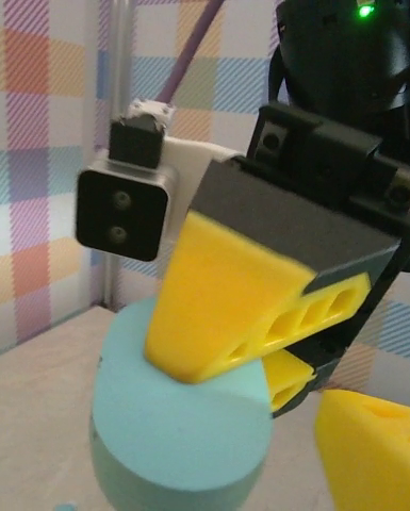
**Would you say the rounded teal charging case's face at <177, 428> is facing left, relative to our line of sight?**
Nope

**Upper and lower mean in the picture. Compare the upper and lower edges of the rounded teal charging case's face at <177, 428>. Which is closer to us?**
Lower

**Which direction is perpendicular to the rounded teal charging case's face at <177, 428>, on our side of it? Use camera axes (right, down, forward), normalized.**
[0.22, -0.77, -0.60]

